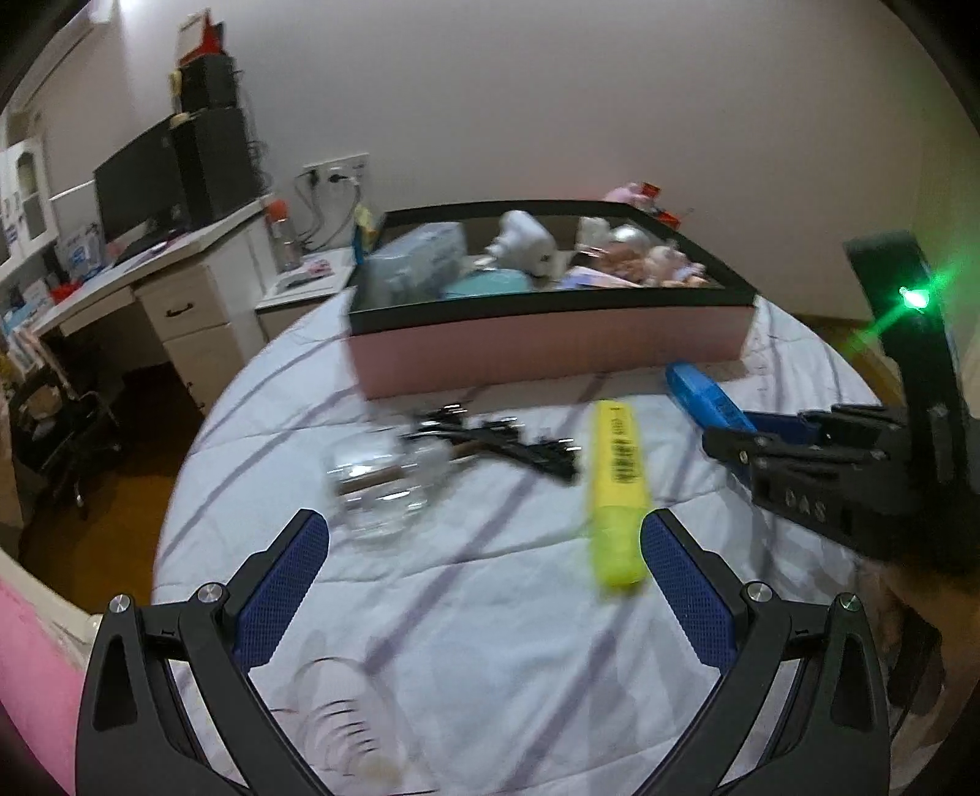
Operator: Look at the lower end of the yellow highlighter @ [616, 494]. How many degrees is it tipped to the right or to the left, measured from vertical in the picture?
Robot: 0°
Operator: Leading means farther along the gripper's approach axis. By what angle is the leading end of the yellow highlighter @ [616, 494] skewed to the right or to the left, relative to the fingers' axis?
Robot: 15° right
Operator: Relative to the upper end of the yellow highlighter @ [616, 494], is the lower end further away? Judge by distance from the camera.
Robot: nope
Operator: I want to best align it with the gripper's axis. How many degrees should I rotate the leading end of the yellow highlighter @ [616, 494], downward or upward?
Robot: turn it 26° down
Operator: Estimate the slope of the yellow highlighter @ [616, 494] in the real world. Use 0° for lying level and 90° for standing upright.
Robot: 2°
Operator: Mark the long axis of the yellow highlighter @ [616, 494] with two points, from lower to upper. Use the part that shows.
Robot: [614, 588] and [613, 399]
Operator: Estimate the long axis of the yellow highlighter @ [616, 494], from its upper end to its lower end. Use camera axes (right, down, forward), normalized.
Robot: x=-0.21, y=0.63, z=-0.75
